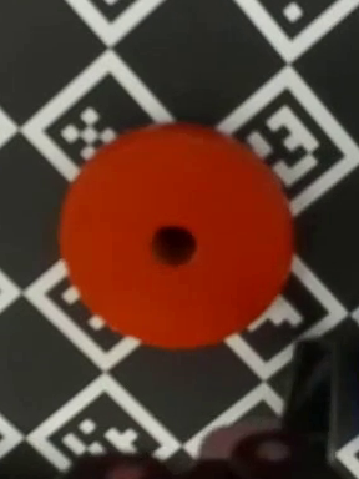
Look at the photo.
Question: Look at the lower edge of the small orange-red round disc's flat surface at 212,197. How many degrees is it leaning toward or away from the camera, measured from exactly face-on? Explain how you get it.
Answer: Normal (right, down, forward): x=-0.09, y=0.30, z=-0.95
Result: away from the camera by 15 deg

